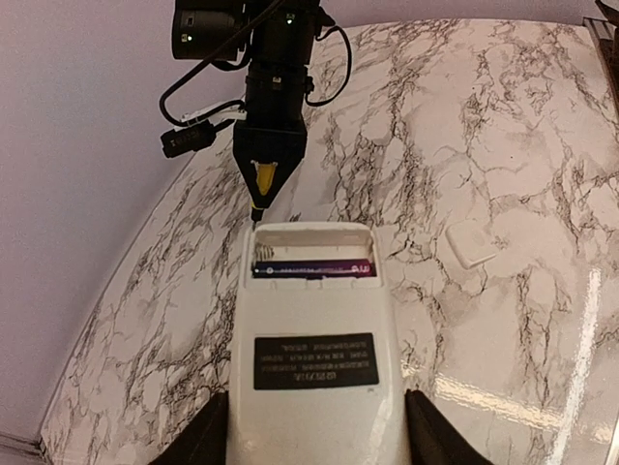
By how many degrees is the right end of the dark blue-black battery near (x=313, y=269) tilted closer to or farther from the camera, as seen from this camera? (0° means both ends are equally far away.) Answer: farther from the camera by 6 degrees
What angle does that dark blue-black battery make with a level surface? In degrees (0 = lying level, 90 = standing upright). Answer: 28 degrees
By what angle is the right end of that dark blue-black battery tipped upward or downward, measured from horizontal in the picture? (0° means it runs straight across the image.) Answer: upward by 1 degree
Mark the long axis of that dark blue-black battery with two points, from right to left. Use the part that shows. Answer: (x=375, y=268) and (x=251, y=269)
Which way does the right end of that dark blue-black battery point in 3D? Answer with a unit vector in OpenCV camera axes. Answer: (1.00, 0.00, 0.09)
